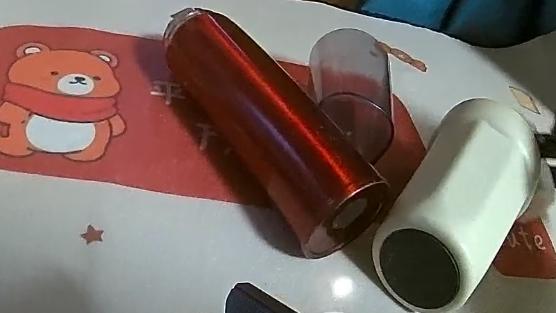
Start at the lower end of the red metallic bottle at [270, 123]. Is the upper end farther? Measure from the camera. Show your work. Ends: upper [172, 18]; lower [361, 233]
Axis, lower to upper (right, down, forward): (-0.57, -0.66, 0.49)
Result: Yes
